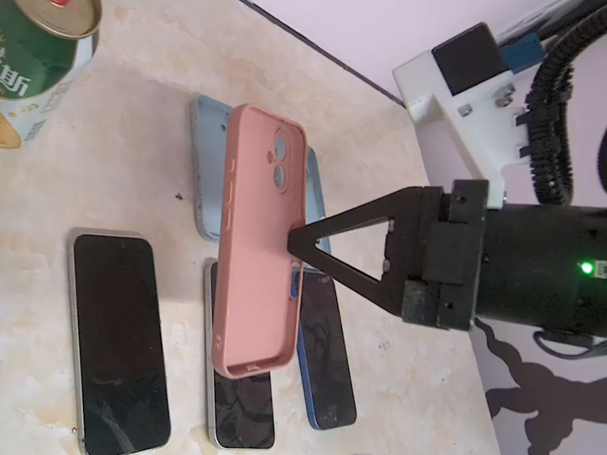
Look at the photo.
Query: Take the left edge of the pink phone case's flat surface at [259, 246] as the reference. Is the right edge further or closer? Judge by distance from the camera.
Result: Further
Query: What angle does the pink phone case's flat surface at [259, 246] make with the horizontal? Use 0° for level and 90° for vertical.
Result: 19 deg
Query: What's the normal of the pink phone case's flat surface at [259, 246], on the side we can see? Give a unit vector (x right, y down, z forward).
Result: (0.86, 0.01, -0.52)
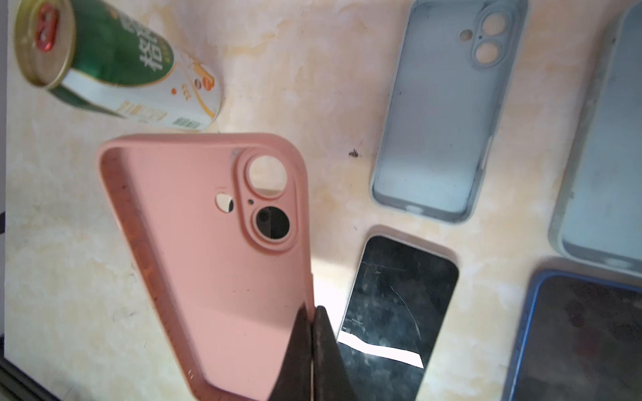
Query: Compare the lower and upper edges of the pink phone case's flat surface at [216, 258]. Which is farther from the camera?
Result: Lower
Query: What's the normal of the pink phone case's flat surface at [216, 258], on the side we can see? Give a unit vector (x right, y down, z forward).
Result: (-0.17, 0.42, -0.89)
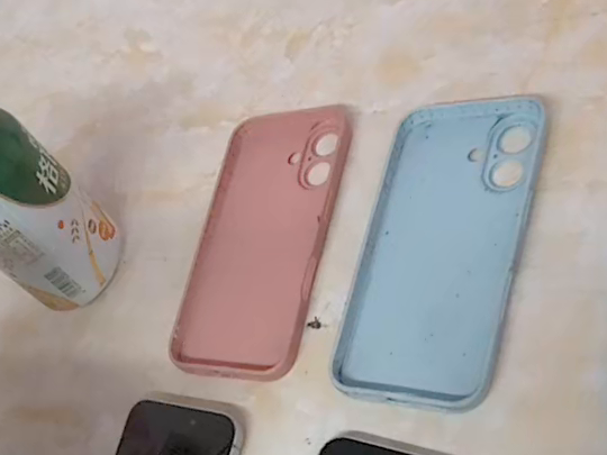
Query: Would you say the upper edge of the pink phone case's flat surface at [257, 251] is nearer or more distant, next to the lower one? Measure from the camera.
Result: More distant
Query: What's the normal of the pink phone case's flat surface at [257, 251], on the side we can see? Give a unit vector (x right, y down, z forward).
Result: (-0.37, -0.54, -0.75)
